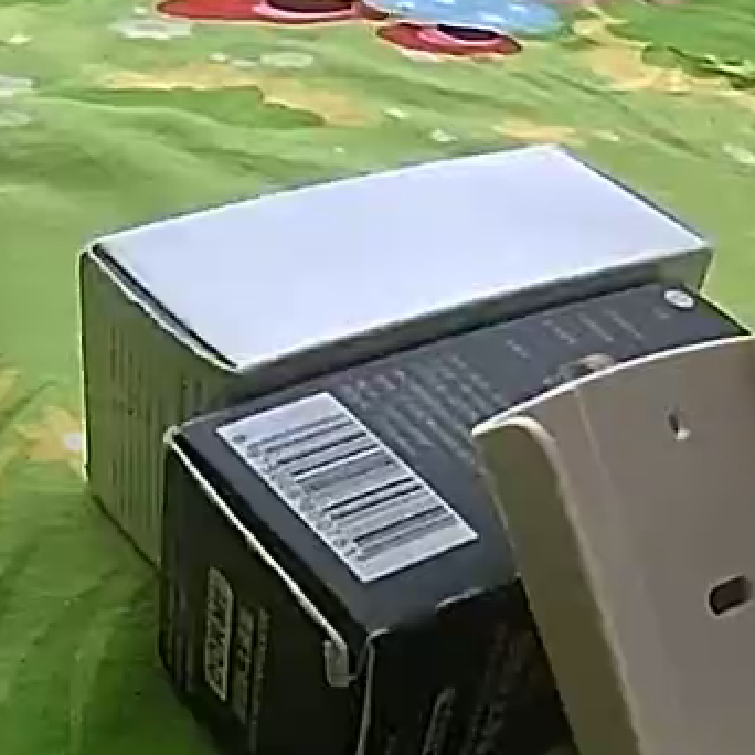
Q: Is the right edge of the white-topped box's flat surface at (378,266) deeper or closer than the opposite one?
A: deeper
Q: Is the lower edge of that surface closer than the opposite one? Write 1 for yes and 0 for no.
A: 1
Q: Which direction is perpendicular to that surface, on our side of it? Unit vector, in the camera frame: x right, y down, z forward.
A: x=0.13, y=-0.81, z=-0.57
